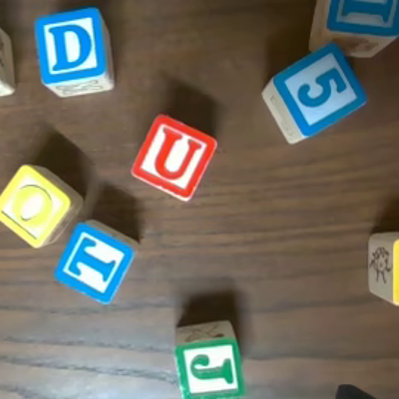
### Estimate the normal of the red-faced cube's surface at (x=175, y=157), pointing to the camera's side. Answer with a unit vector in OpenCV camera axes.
x=0.02, y=0.00, z=-1.00

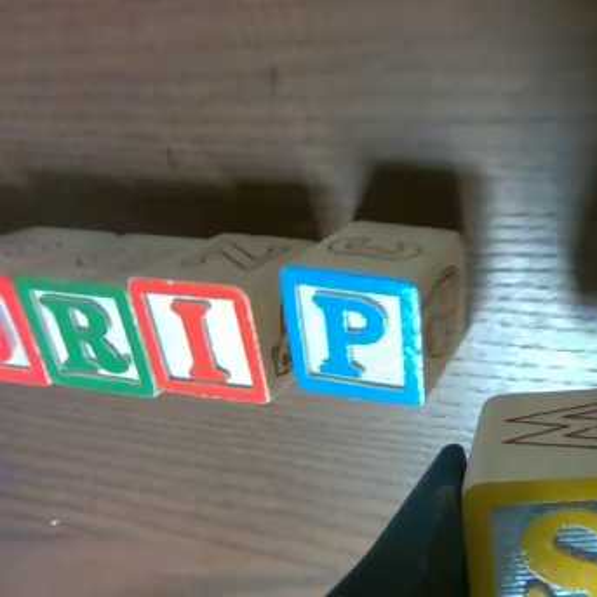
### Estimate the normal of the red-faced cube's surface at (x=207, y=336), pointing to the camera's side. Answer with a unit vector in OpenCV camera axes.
x=-0.52, y=0.38, z=-0.76

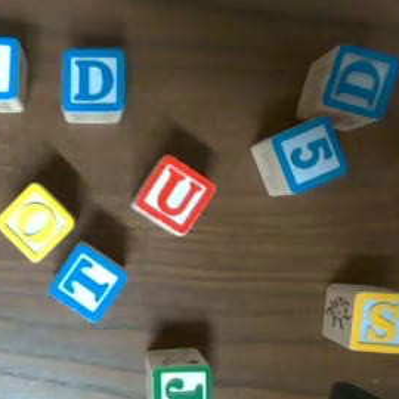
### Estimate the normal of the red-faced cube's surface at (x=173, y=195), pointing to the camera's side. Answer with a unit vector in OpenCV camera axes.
x=0.21, y=-0.03, z=-0.98

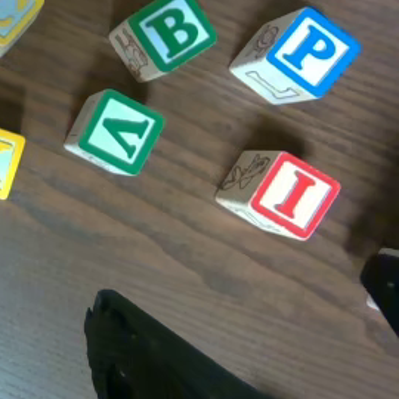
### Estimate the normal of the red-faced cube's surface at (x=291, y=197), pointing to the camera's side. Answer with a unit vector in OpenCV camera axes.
x=0.42, y=0.09, z=-0.90

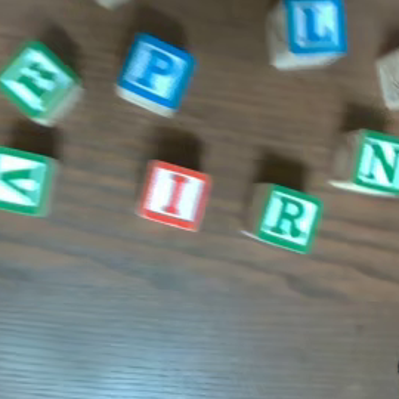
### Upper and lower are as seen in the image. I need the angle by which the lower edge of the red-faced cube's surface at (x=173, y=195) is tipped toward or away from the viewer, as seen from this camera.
3 deg away.

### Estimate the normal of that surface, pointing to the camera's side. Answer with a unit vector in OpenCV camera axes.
x=0.15, y=0.05, z=-0.99

